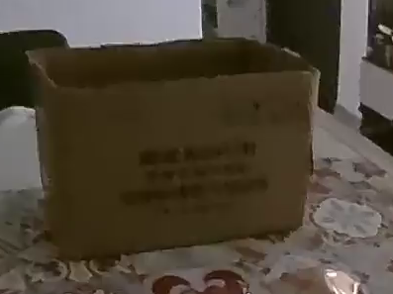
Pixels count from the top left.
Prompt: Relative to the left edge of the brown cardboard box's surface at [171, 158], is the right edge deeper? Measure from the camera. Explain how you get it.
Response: Normal (right, down, forward): x=0.33, y=0.38, z=-0.87
Result: Yes

